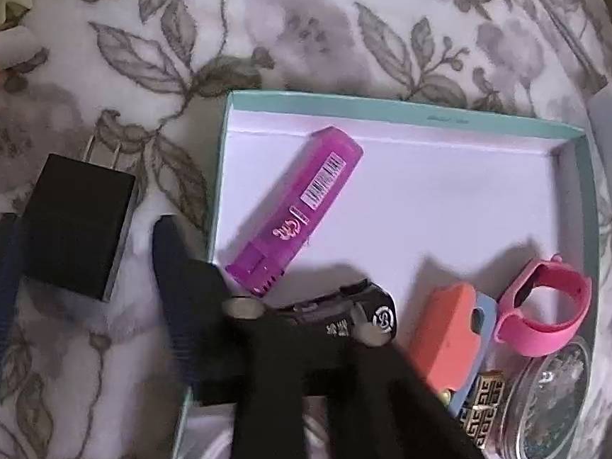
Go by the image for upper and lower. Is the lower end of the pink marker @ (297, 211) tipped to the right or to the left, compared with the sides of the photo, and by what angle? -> to the left by 32 deg
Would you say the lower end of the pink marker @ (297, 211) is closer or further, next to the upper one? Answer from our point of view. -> closer
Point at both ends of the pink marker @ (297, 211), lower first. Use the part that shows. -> (245, 288) and (343, 132)
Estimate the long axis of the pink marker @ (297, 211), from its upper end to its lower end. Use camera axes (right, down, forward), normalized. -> (-0.51, 0.81, -0.30)
